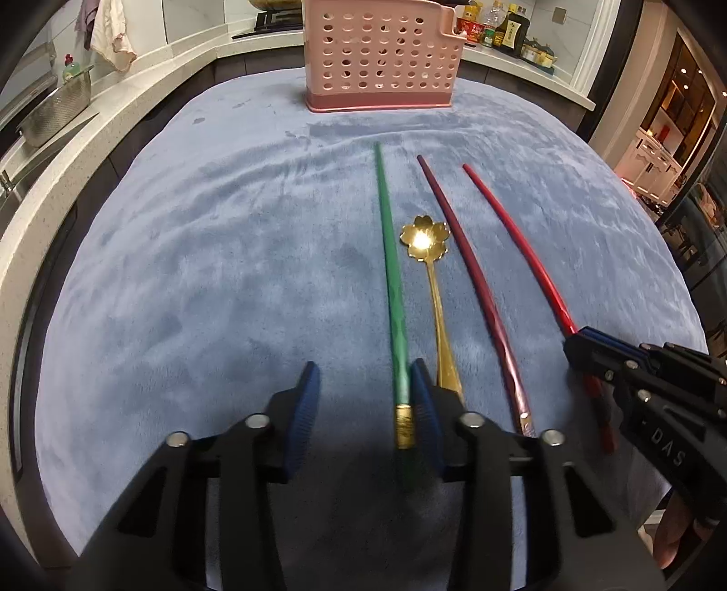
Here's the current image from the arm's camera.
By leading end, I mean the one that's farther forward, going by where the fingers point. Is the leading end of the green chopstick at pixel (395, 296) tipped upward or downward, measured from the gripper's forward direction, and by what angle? Up by 45°
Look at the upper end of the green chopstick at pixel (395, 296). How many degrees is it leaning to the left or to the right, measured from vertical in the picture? Left by 5°
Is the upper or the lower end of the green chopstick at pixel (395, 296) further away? Upper
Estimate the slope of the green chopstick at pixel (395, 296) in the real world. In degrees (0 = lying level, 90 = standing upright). 1°
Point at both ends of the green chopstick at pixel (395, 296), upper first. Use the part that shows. (376, 143) and (406, 449)
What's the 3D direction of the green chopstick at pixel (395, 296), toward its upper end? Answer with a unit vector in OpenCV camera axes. x=-0.03, y=-0.87, z=0.49
